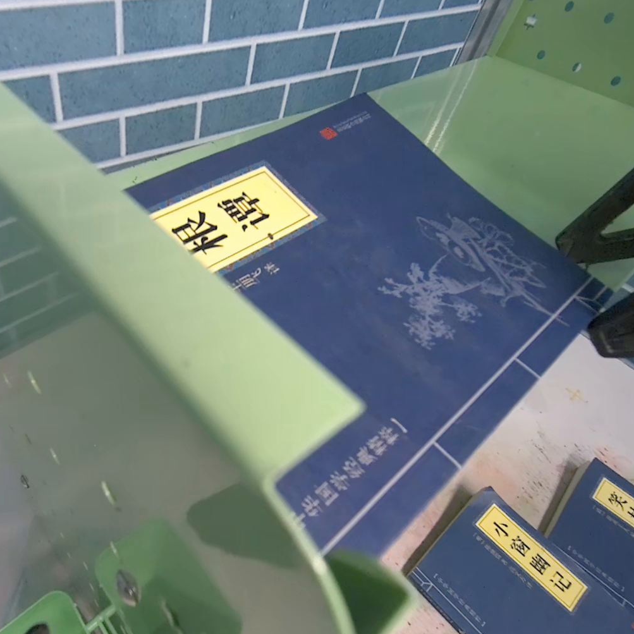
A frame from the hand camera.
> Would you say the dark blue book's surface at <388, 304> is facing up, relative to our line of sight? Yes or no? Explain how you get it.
Normal (right, down, forward): (0.36, -0.62, -0.69)
Result: Yes
